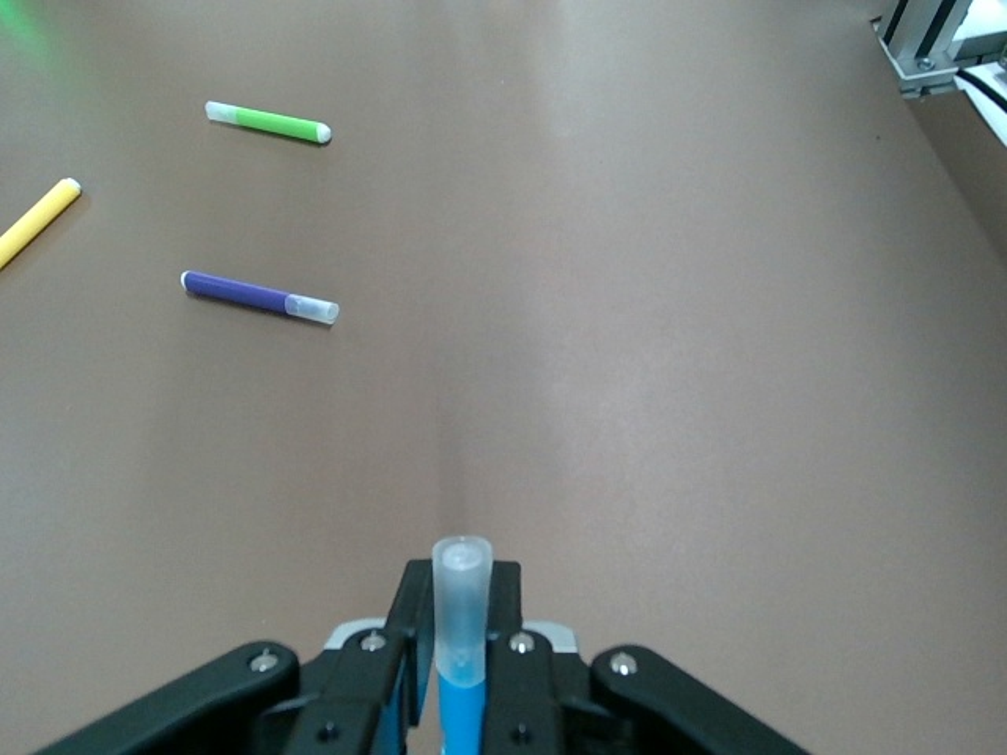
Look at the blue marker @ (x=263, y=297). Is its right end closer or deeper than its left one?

closer

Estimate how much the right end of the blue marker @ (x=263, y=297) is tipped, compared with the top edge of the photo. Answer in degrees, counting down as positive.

13

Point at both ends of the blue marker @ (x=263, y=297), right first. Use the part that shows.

(x=338, y=315) and (x=181, y=279)

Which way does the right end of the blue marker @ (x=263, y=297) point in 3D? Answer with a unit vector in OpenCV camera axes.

(0.94, 0.23, -0.26)

